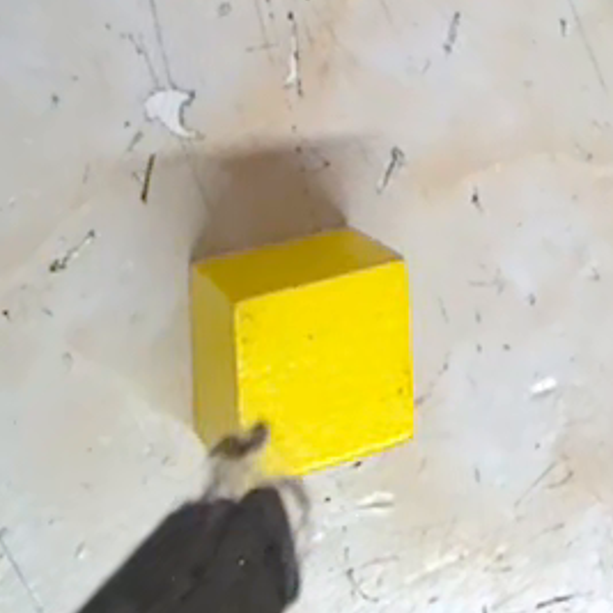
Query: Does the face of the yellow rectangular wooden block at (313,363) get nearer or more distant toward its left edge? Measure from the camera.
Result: Nearer
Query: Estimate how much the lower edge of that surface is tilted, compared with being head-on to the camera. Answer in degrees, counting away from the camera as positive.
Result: 15
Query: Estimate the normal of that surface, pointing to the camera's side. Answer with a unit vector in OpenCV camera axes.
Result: [0.30, 0.22, -0.93]
